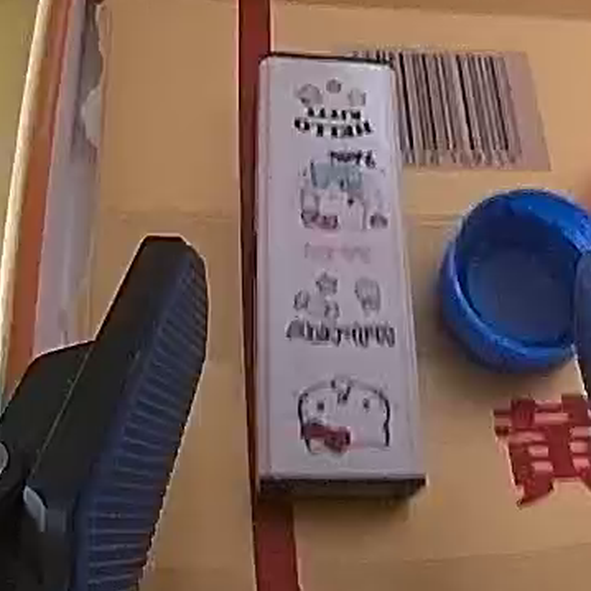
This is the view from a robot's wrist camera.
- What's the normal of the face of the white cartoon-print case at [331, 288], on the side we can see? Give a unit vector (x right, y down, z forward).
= (0.12, -0.40, -0.91)
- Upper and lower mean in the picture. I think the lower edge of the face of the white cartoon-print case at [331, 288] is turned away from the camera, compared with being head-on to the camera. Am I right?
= Nope.
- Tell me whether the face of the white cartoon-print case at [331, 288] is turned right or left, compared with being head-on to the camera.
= Right.
